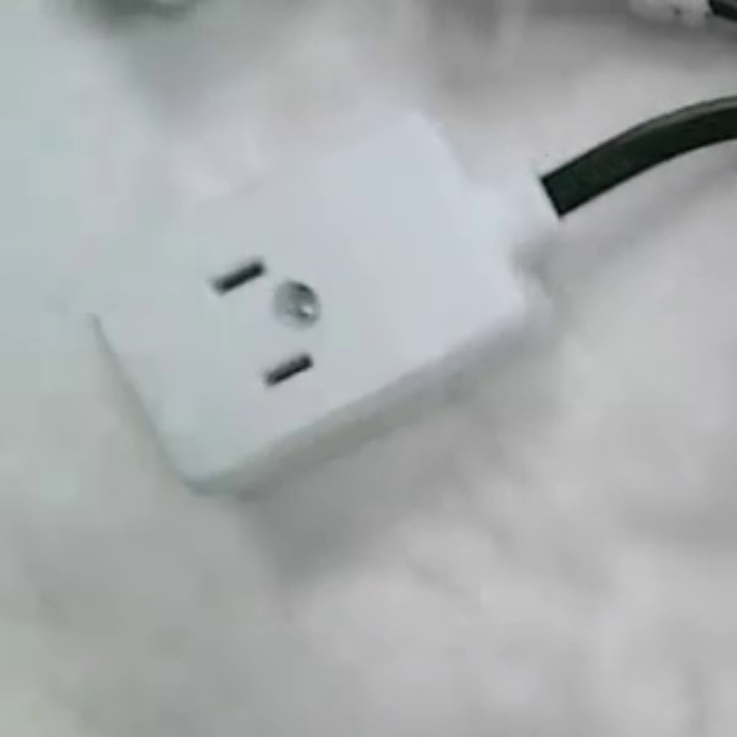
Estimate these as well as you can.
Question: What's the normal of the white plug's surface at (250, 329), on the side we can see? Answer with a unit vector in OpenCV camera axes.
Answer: (-0.40, -0.06, -0.92)

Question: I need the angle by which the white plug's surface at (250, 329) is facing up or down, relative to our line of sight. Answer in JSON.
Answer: {"direction": "up", "degrees": 5}

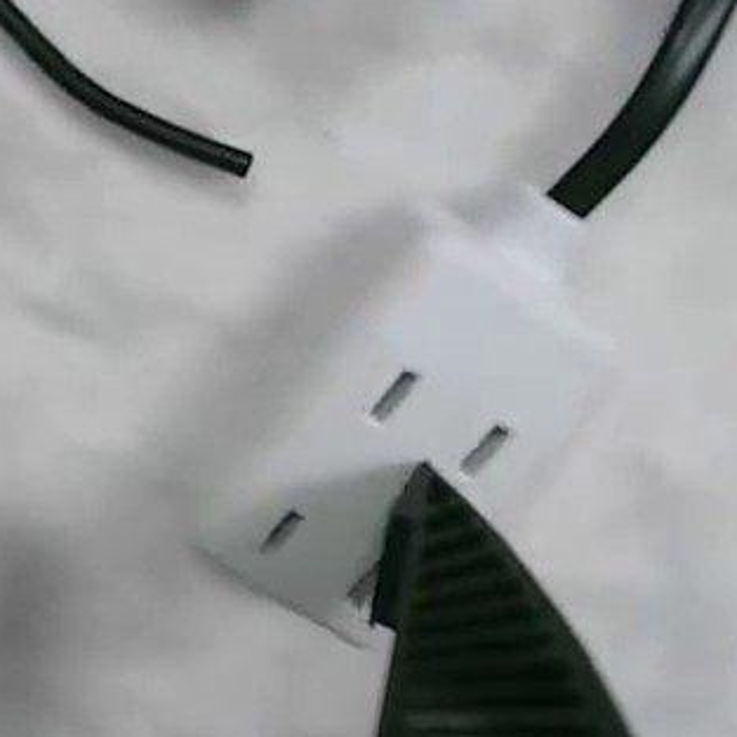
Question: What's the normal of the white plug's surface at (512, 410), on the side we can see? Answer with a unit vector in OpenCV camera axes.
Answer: (0.19, 0.33, -0.92)

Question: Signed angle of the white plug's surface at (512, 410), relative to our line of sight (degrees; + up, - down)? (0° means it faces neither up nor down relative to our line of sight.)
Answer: -22

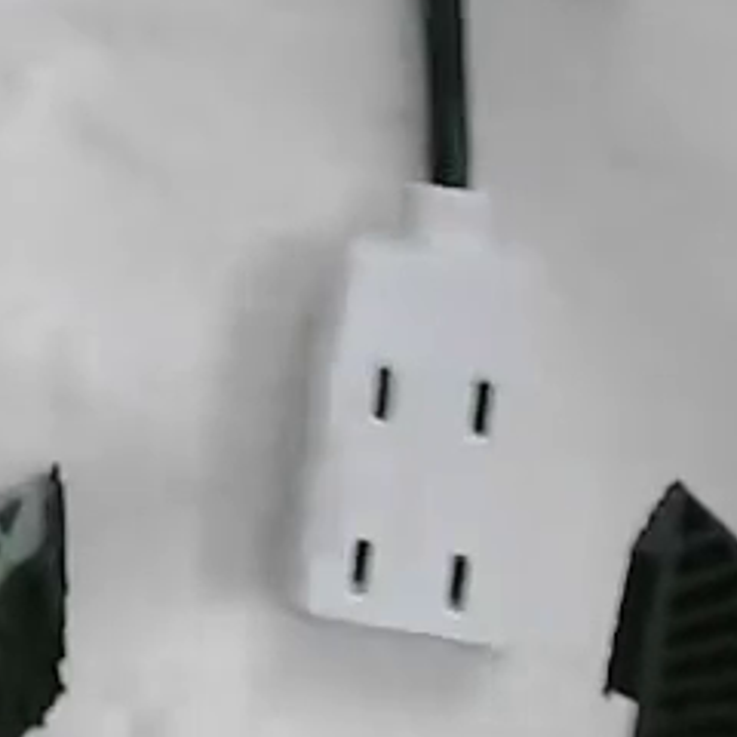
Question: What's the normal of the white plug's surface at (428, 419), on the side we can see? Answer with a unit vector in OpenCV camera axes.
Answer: (0.00, 0.14, -0.99)

